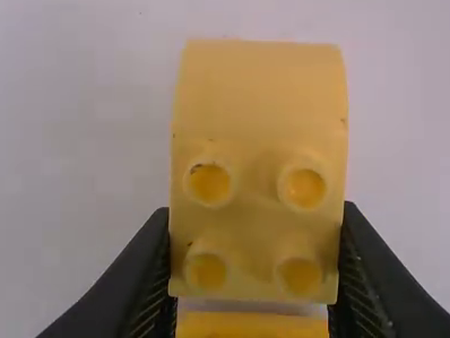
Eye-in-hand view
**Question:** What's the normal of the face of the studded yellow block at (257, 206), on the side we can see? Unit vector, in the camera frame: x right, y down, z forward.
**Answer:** x=-0.04, y=0.32, z=-0.95

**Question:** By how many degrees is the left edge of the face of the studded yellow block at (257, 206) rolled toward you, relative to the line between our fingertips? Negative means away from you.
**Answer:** 1

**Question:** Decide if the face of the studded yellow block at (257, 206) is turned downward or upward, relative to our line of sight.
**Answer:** Down.

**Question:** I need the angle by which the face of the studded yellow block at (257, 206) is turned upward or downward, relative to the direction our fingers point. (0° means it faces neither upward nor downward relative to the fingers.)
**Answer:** Up by 20°.

